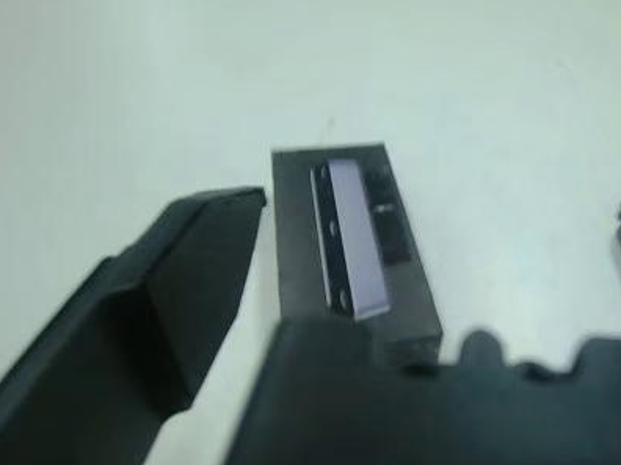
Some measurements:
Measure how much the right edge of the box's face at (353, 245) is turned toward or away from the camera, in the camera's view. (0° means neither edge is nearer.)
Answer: 7 deg toward the camera
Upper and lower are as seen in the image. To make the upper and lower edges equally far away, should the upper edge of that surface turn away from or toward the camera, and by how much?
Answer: turn it 40 deg toward the camera
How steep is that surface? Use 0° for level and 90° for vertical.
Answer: 2 deg
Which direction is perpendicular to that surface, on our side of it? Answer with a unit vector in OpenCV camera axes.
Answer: (-0.16, -0.66, -0.74)
